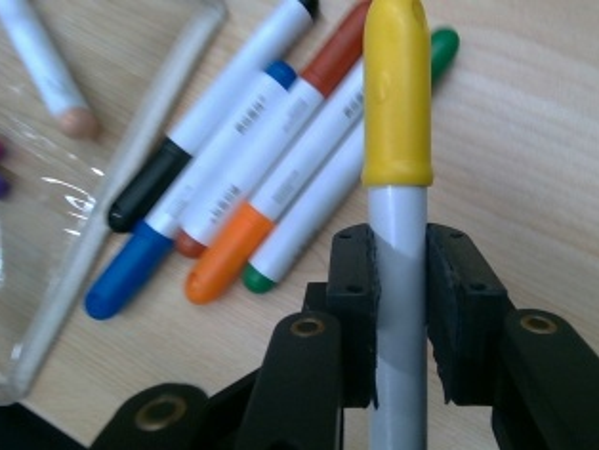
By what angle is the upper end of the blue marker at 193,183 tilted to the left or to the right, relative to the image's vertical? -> 37° to the right.
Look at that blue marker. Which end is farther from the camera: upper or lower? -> The lower end.
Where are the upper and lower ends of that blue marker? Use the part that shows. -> 285,62 and 91,317
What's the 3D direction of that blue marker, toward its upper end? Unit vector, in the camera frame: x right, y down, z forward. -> (0.60, -0.80, -0.08)
